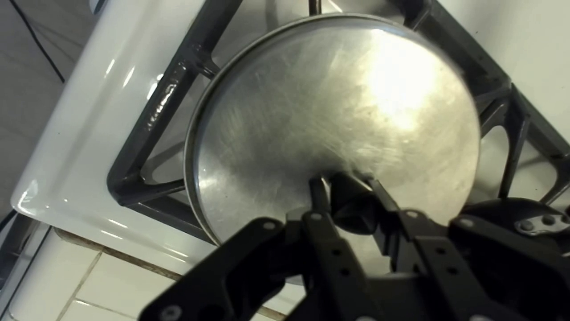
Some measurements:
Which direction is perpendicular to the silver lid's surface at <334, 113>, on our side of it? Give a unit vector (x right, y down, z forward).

x=0.07, y=0.35, z=-0.93

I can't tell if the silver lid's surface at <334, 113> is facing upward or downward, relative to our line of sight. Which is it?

downward

